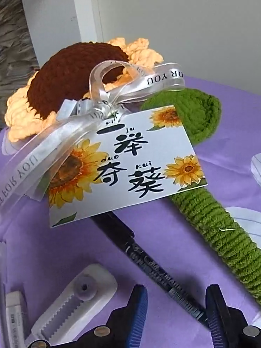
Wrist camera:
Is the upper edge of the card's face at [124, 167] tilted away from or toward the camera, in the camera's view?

Away

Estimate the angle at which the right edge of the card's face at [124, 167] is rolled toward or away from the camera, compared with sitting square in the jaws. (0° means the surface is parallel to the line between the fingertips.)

Toward by 1 degree

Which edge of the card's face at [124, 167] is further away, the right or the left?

Left

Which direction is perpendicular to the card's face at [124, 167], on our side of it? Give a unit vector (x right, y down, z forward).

(-0.20, -0.57, -0.79)

